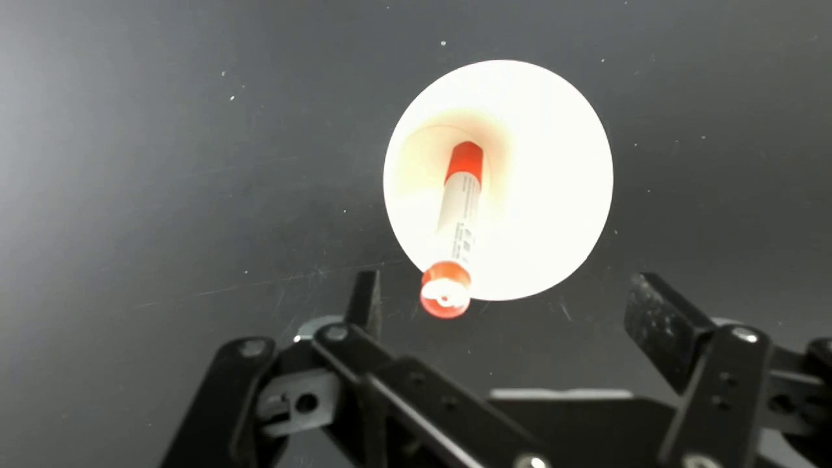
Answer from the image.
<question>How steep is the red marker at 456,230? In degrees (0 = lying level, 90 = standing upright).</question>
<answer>55°</answer>
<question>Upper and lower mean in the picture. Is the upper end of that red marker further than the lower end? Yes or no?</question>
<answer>yes</answer>
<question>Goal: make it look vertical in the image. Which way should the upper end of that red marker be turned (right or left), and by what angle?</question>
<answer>turn it left by 7°</answer>
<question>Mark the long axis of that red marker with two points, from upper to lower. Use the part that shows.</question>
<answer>467,141 and 445,318</answer>
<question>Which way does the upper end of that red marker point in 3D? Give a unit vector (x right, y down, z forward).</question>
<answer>[0.14, -0.62, 0.77]</answer>
